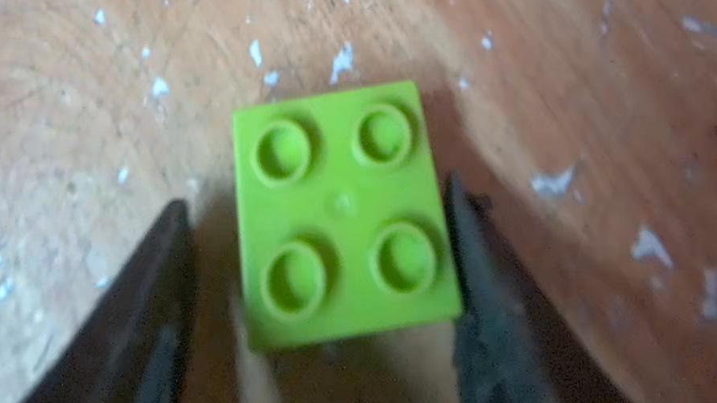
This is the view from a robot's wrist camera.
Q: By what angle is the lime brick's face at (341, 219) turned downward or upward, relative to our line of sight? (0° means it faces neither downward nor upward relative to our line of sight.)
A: 0°
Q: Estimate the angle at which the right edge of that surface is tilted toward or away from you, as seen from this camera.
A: 0°
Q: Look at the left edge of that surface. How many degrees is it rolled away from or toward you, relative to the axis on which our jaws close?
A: away by 2°
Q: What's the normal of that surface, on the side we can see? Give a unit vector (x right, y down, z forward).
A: (0.03, -0.03, -1.00)
